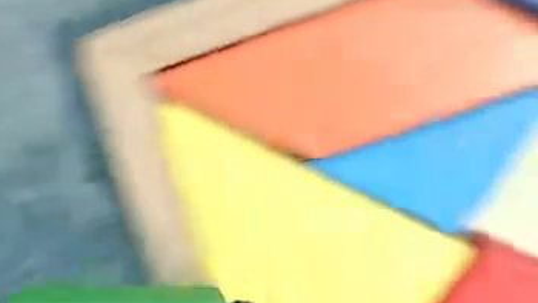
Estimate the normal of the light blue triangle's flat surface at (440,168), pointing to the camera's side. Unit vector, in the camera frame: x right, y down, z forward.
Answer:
[0.22, 0.27, -0.94]
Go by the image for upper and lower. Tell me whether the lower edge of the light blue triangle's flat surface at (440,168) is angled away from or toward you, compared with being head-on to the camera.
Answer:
away
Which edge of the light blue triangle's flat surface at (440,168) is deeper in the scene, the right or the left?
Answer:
right
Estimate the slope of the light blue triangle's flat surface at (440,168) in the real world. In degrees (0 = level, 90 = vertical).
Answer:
0°
